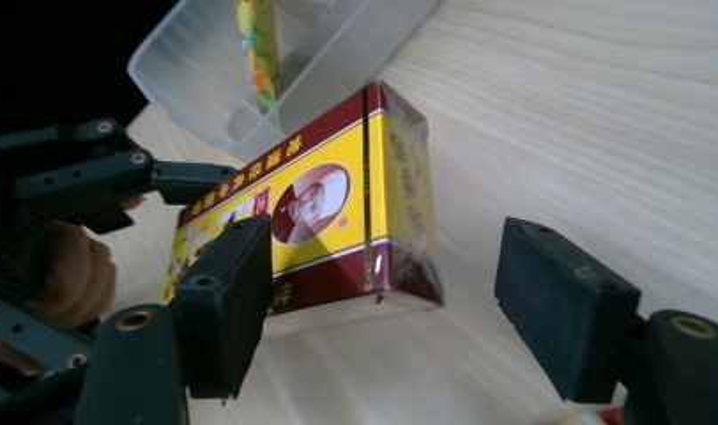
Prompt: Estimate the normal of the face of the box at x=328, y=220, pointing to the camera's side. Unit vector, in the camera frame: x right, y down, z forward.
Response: x=-0.61, y=-0.31, z=-0.73

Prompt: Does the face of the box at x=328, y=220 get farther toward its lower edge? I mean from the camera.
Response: nope

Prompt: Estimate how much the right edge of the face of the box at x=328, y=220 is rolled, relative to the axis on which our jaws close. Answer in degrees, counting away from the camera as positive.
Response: -39

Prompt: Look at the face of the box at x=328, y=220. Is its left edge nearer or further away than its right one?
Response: further away

